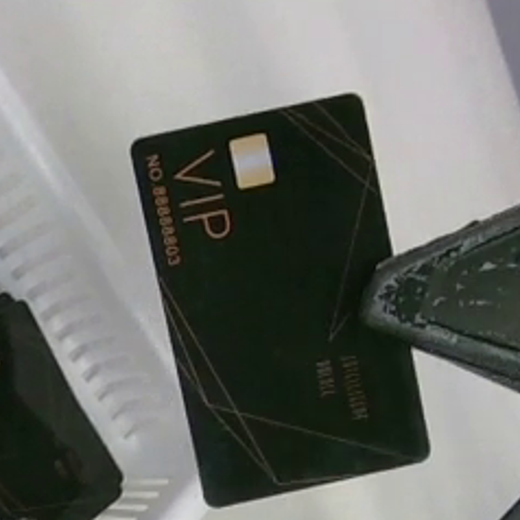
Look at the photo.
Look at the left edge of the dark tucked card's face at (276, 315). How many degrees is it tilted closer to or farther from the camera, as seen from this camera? 12° closer
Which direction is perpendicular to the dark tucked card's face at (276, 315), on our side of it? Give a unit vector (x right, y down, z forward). [0.19, -0.18, -0.97]
